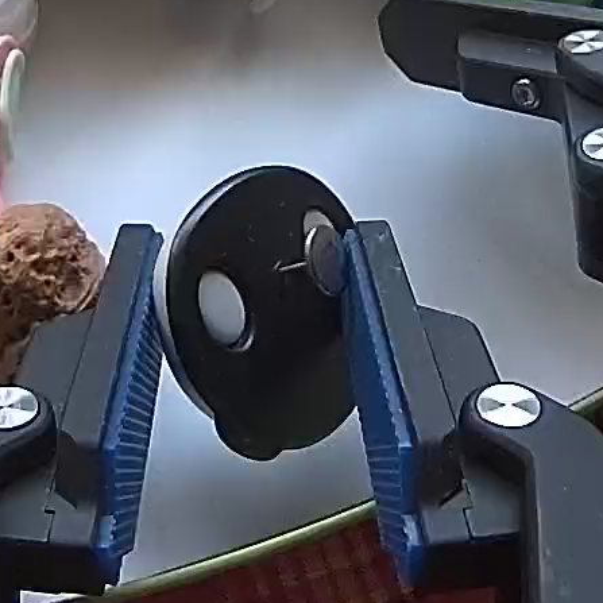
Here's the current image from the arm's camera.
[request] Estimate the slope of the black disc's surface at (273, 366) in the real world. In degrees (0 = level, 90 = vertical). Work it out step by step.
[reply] Normal (right, down, forward): (0.51, 0.03, -0.86)
Up: (0.19, -0.37, -0.91)
Result: 30 deg
